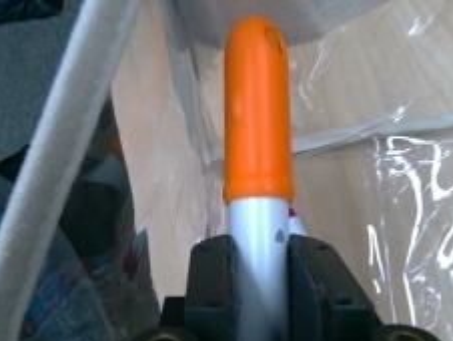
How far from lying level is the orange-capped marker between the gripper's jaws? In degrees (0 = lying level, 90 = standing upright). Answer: 3°
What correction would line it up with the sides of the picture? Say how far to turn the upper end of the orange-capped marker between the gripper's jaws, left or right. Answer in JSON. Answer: {"turn": "right", "degrees": 2}
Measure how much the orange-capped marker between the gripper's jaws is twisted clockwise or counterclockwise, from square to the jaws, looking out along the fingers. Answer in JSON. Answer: {"direction": "counterclockwise", "degrees": 2}
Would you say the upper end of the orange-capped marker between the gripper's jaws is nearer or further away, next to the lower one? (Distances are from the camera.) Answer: Further away
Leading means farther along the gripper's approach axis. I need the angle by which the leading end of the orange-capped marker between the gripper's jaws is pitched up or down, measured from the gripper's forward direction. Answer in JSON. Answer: {"direction": "up", "degrees": 66}
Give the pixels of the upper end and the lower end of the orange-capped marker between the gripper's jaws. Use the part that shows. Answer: x=254, y=16 and x=261, y=202
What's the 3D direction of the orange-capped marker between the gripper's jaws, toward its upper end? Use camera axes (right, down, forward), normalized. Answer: [-0.02, -0.96, 0.27]
